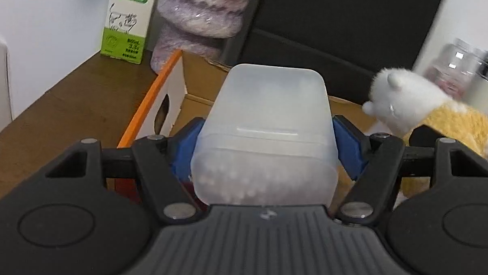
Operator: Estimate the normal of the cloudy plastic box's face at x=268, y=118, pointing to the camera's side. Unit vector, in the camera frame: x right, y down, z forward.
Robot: (0.02, -0.75, -0.66)
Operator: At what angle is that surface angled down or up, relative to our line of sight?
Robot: up by 52°
